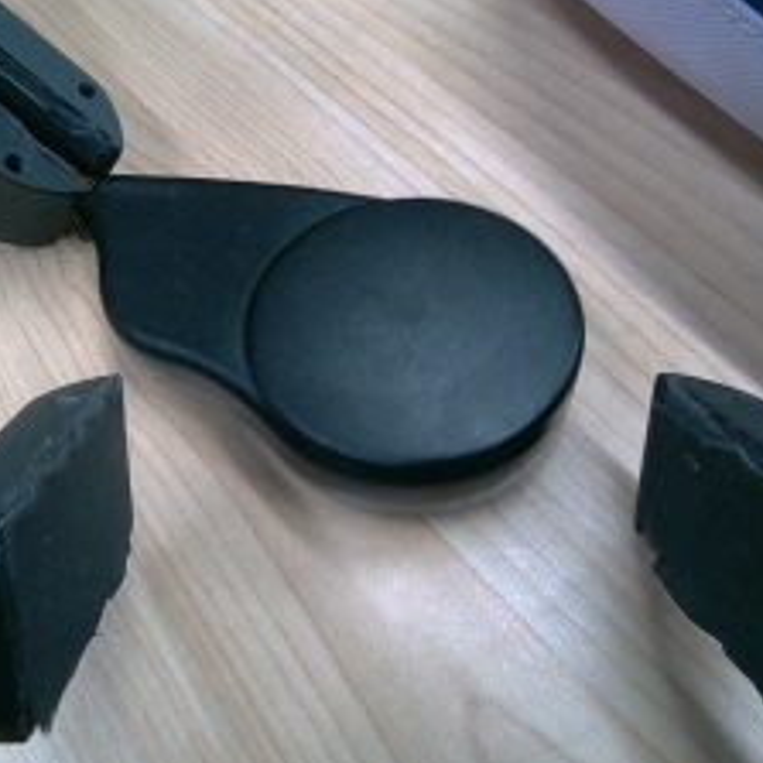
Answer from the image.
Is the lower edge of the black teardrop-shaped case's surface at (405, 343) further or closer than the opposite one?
Closer.
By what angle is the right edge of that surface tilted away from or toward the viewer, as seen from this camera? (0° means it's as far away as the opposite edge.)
0°.
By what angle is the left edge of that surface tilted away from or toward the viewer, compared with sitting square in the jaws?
Away by 6°.
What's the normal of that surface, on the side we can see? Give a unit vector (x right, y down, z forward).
[-0.02, -0.47, -0.88]
